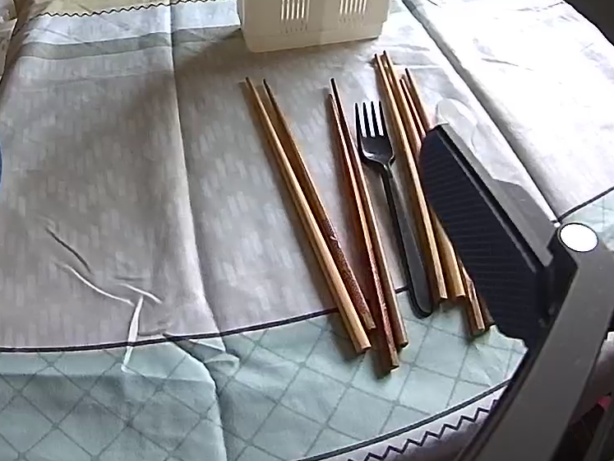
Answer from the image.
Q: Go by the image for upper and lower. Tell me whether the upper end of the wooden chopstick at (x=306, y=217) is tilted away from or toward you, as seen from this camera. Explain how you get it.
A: Ends: upper (x=245, y=79); lower (x=365, y=352)
Axis, lower to upper (right, down, forward): x=-0.34, y=-0.80, z=0.50
Result: Away from me.
